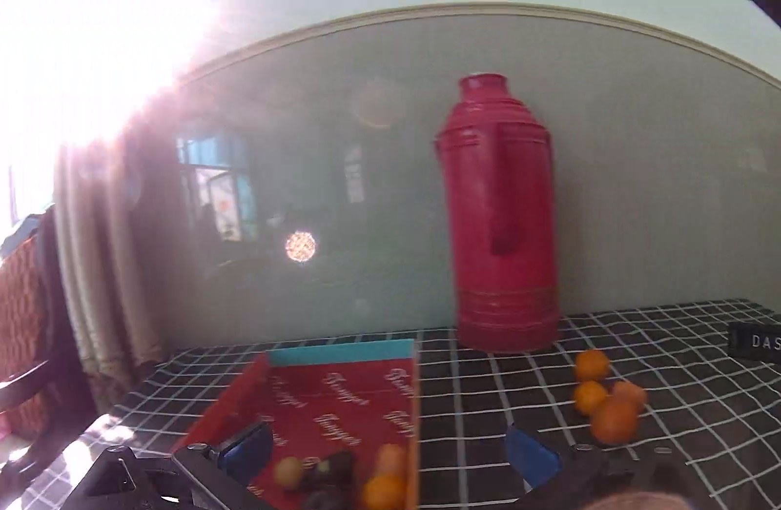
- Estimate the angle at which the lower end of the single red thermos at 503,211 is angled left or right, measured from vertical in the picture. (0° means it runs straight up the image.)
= Right by 5°
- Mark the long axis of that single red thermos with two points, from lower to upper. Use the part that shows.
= 510,353 and 484,73
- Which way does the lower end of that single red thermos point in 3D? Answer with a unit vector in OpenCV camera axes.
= (0.14, 0.98, 0.16)
